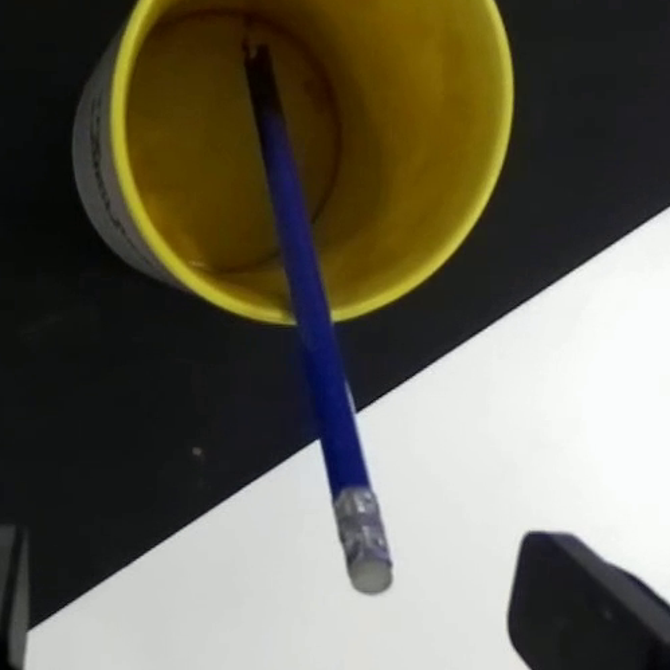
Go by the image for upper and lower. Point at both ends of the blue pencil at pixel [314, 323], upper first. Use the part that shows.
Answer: [251, 40] and [374, 593]
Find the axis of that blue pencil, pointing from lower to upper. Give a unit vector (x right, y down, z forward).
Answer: [-0.18, -0.72, 0.67]
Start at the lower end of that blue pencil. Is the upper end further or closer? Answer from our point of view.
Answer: Further.
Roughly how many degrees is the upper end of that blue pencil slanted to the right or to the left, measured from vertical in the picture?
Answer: 13 deg left.
